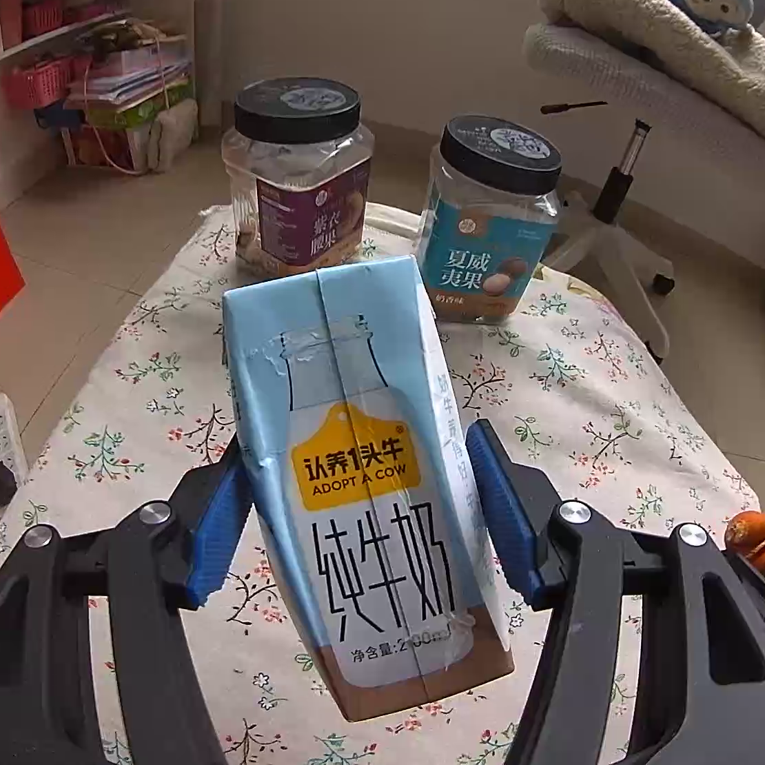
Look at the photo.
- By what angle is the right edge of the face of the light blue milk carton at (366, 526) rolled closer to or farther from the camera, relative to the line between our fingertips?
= 1° farther
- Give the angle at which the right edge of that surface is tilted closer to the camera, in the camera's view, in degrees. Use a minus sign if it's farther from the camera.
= -2
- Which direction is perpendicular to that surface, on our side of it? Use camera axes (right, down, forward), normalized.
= [0.08, -0.17, -0.98]
